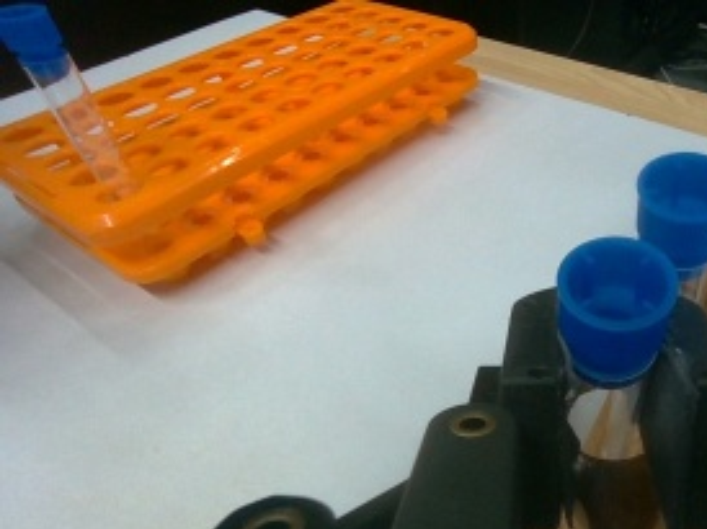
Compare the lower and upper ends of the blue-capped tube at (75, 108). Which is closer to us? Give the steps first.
Ends: upper (18, 4); lower (120, 196)
Axis, lower to upper (right, down, forward): x=-0.10, y=-0.72, z=-0.69
Result: the upper end
